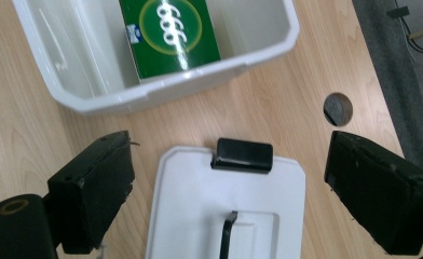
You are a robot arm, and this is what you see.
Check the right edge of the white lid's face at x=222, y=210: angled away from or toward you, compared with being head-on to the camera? away from me
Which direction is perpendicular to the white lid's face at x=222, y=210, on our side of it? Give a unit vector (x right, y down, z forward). x=0.20, y=-0.03, z=-0.98
